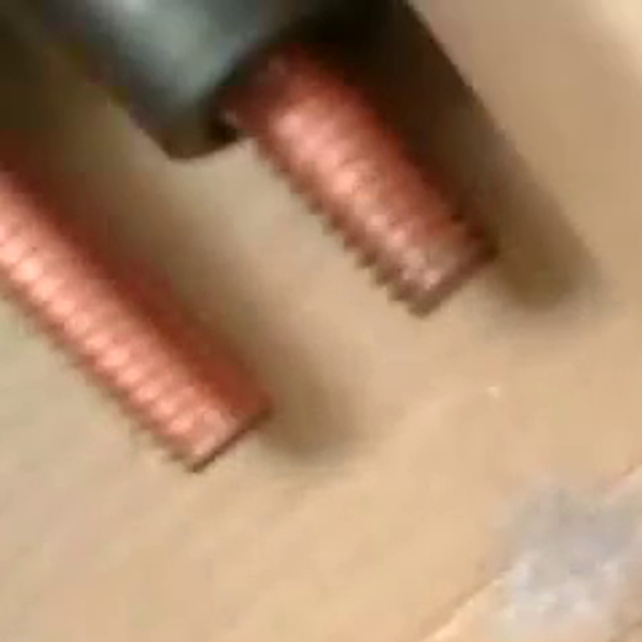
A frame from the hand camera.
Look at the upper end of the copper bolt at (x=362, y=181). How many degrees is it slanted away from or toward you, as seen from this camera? 9° away
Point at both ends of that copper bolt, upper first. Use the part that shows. (x=259, y=65) and (x=456, y=287)
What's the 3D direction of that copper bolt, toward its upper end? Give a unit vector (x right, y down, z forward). (-0.66, -0.75, 0.10)
